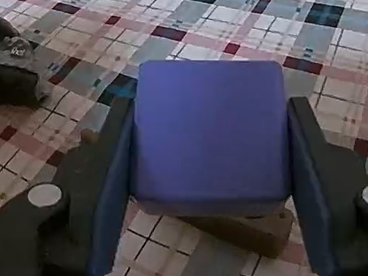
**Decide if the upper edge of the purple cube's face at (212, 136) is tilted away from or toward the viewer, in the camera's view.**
away from the viewer

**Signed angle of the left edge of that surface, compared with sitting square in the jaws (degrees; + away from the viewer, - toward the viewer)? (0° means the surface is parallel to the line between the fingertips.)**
1

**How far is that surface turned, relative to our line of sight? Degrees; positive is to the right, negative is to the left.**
0

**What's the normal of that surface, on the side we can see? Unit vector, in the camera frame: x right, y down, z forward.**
x=-0.06, y=-0.33, z=-0.94

